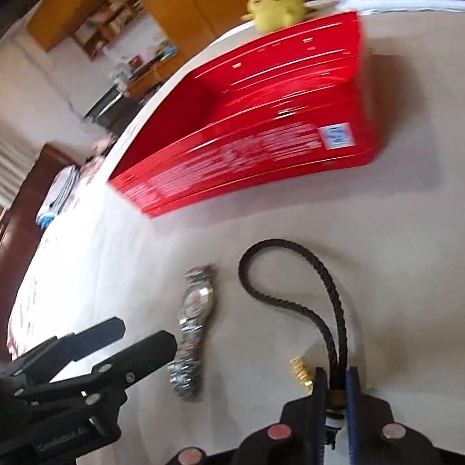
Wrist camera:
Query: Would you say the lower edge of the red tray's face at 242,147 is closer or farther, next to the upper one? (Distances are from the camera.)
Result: Farther
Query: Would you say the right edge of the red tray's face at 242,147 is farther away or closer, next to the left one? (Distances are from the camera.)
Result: Closer
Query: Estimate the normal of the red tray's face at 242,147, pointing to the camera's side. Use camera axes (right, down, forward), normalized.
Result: x=-0.23, y=0.82, z=-0.52
